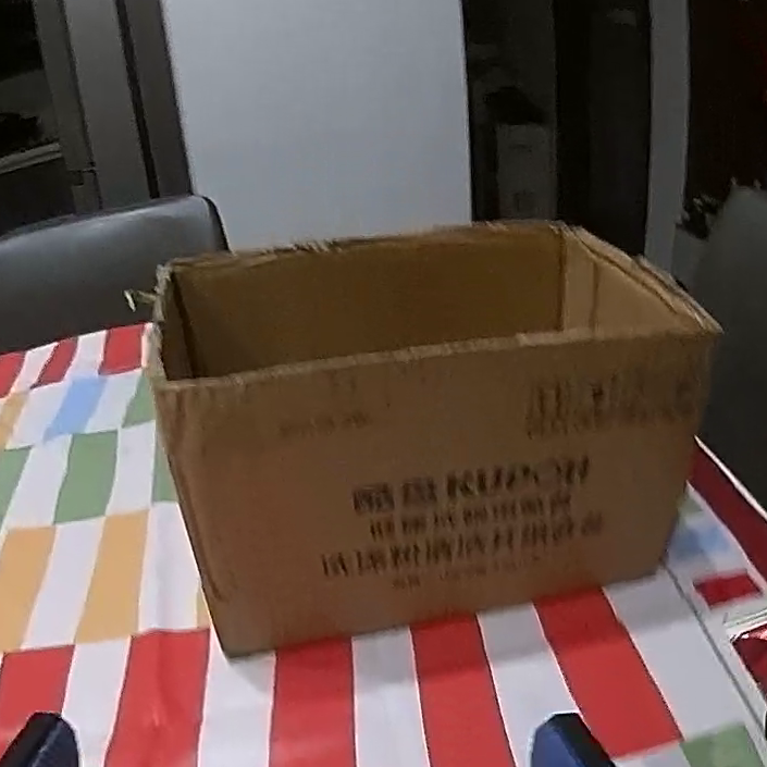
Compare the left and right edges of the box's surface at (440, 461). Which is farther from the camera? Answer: The right edge
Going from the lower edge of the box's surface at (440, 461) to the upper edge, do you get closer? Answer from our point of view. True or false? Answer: True
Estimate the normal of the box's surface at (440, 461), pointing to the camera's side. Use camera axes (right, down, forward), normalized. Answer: [0.22, 0.48, -0.85]
